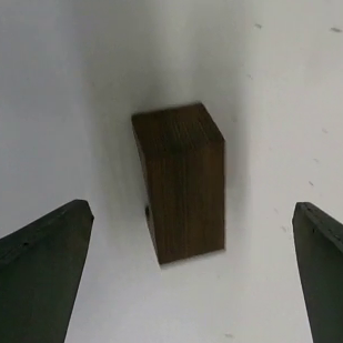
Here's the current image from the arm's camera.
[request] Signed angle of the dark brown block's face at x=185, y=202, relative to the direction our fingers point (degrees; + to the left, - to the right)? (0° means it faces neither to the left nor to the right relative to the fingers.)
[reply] -21
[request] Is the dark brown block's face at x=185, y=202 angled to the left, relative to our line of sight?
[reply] No.
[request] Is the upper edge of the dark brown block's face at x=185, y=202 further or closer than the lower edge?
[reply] Closer.
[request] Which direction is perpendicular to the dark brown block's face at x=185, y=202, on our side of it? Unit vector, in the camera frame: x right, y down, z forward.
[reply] [0.27, 0.56, -0.78]
